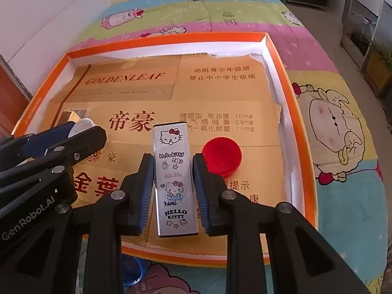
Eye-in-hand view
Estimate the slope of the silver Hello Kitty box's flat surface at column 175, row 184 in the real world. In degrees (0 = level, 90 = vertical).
8°.
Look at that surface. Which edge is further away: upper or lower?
Upper.
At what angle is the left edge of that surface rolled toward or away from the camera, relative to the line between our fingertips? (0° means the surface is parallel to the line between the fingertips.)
Away by 6°.
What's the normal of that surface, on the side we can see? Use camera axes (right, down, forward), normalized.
[-0.01, -0.36, -0.93]
